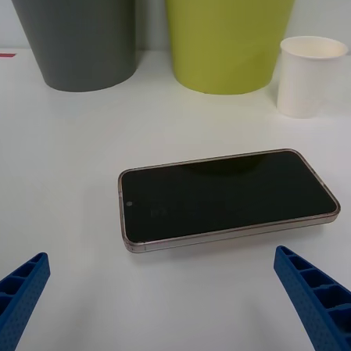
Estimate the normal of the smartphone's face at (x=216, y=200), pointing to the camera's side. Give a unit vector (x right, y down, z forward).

[-0.01, -0.73, -0.68]

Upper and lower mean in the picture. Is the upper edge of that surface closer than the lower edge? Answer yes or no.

no

